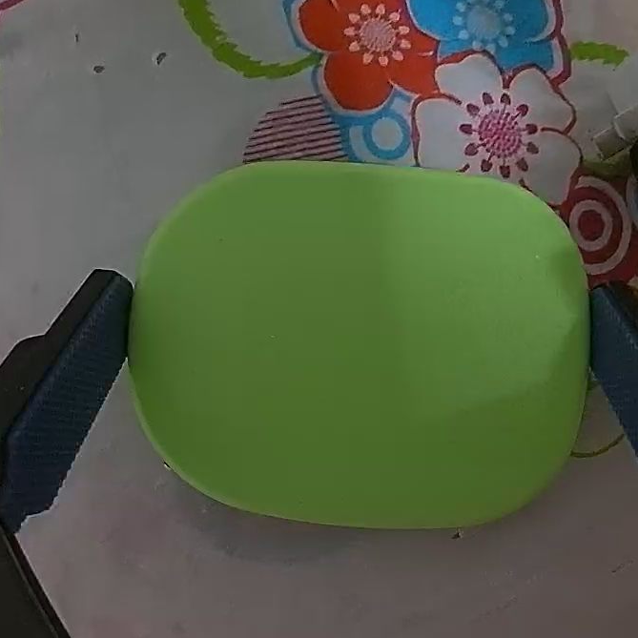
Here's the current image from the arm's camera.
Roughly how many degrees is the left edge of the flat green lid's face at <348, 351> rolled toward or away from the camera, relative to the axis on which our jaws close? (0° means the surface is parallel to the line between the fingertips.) 0°.
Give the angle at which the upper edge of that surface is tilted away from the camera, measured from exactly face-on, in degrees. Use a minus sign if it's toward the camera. -4
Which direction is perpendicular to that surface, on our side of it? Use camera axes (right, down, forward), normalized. x=-0.05, y=0.01, z=-1.00
